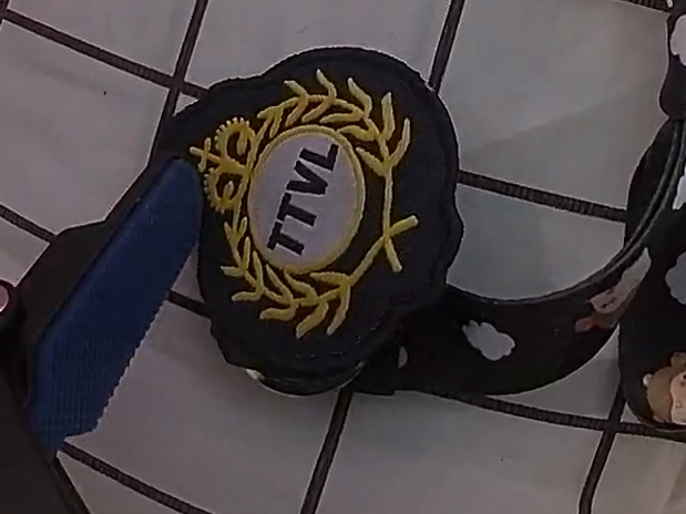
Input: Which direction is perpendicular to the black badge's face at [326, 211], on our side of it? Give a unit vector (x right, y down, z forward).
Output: [-0.34, 0.06, -0.94]
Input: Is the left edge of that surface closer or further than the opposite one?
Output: Further.
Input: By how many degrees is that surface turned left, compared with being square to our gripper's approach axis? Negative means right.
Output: 12
